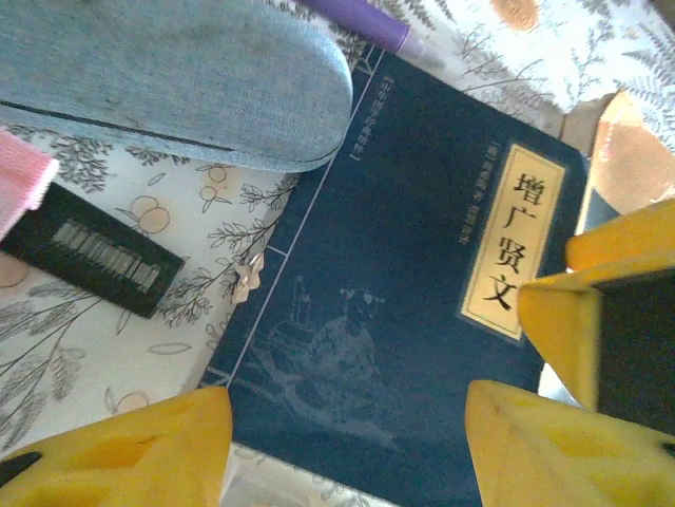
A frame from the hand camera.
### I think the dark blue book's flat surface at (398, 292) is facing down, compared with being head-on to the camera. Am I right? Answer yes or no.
No.

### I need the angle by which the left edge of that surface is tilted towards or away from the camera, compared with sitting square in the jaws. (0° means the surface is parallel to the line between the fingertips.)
Towards the camera by 17 degrees.

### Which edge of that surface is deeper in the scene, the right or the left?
The right edge.

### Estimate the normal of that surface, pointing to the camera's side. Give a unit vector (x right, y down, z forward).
[0.27, -0.25, -0.93]

